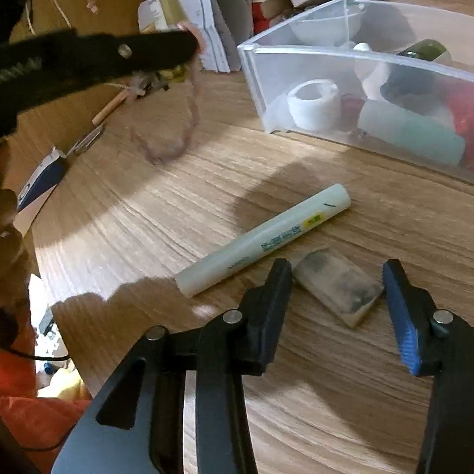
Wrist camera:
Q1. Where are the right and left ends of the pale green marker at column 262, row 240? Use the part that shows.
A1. column 347, row 191 and column 178, row 289

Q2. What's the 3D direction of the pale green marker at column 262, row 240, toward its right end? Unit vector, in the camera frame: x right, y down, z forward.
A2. [0.86, -0.50, -0.12]

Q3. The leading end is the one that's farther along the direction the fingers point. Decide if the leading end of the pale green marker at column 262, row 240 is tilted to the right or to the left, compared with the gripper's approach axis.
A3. Right.

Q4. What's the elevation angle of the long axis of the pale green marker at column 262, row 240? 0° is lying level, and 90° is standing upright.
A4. 0 degrees.

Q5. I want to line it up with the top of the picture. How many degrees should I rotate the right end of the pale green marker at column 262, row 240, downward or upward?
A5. Turn it down by 30 degrees.

